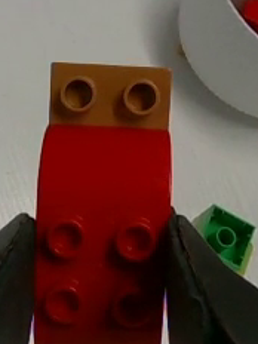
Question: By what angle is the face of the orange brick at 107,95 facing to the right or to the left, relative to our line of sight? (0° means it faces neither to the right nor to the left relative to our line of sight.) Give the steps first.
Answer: Normal (right, down, forward): [0.04, 0.10, -0.99]
Result: 0°

